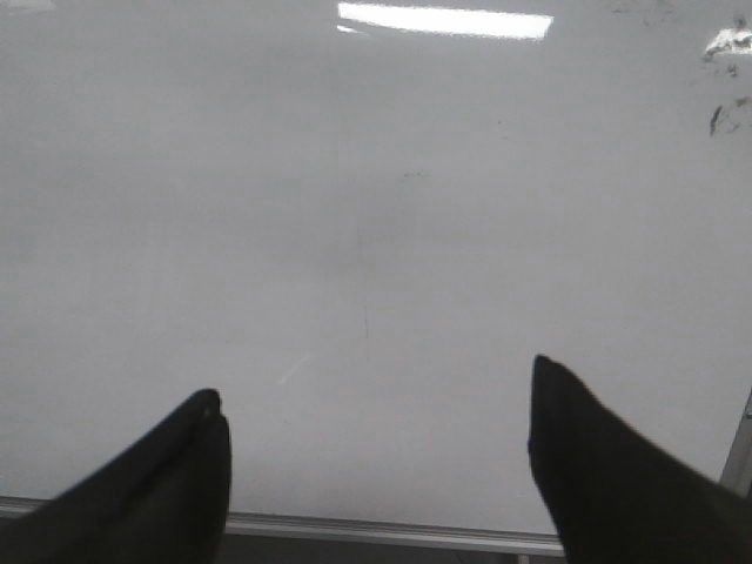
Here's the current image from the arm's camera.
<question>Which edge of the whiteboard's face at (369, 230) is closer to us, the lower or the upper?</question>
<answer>The upper edge</answer>
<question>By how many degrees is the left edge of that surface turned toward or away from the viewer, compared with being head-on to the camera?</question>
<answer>Away from the viewer by 2 degrees</answer>
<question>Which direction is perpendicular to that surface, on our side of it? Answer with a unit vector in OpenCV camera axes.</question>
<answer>[-0.03, 0.39, -0.92]</answer>
